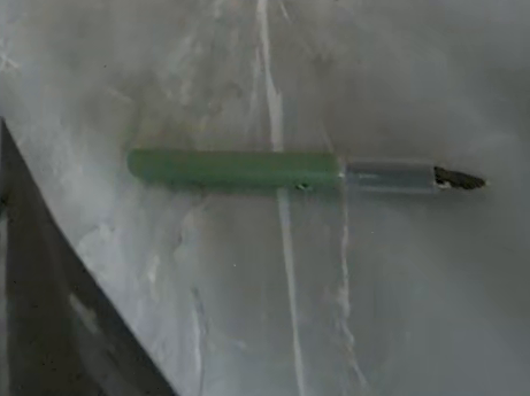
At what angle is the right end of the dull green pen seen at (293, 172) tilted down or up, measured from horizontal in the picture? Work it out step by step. Ends: right (484, 180); left (128, 165)
Result: Down by 2°
